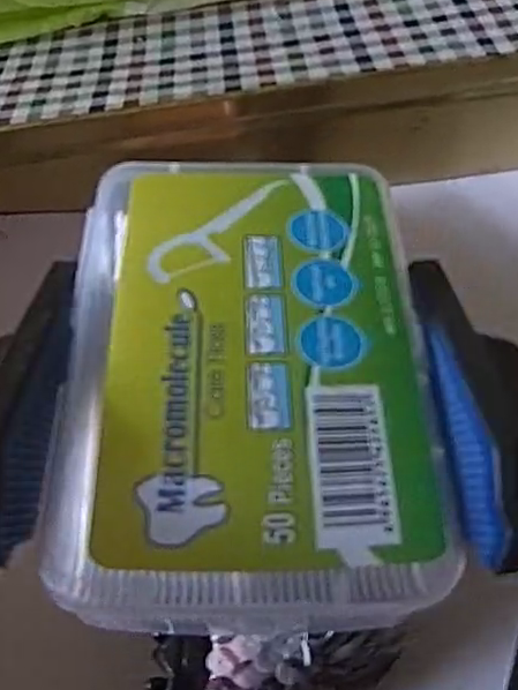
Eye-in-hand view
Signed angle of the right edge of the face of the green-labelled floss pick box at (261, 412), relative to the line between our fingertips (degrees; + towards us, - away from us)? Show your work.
Normal (right, down, forward): x=0.00, y=-0.51, z=-0.86
Line between the fingertips: x=1.00, y=0.00, z=0.04
Result: 2
